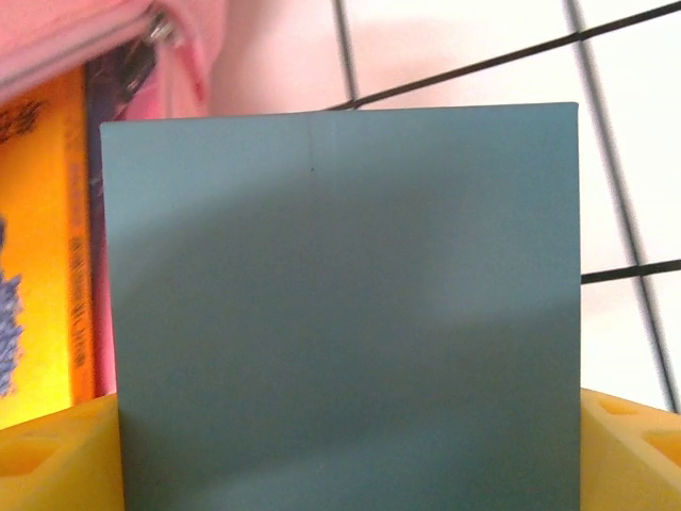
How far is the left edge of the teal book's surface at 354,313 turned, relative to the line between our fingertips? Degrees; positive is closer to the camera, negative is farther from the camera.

1

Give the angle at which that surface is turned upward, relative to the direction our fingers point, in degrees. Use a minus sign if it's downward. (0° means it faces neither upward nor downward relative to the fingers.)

25

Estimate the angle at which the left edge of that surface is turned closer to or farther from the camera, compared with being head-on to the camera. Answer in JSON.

{"direction": "closer", "degrees": 2}

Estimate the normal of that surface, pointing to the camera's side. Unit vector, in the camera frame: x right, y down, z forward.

[0.00, 0.02, -1.00]

